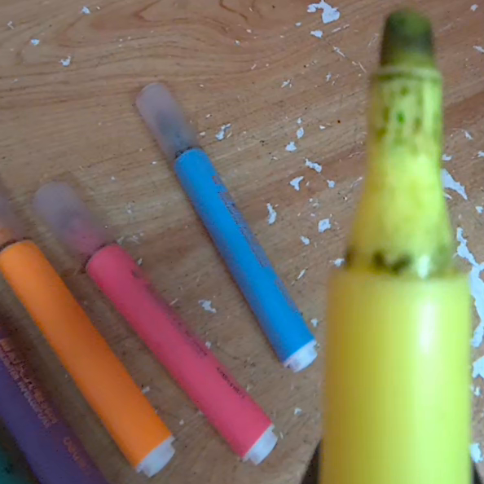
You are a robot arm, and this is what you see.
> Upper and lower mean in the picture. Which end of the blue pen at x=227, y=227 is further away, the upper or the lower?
Upper.
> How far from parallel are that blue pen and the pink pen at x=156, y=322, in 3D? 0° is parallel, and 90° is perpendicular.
11 deg.
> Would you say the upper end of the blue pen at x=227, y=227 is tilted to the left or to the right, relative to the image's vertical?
Left.
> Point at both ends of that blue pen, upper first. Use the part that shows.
x=145, y=87 and x=307, y=366
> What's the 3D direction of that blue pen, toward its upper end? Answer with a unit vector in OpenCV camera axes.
x=-0.51, y=-0.81, z=0.28
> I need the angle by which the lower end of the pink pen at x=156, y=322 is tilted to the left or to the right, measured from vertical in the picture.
39 deg right.
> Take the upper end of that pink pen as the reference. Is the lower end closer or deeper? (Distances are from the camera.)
Closer.
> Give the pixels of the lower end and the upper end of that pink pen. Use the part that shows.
x=266, y=456 and x=44, y=185
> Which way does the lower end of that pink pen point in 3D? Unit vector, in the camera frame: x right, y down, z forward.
x=0.66, y=0.69, z=-0.29
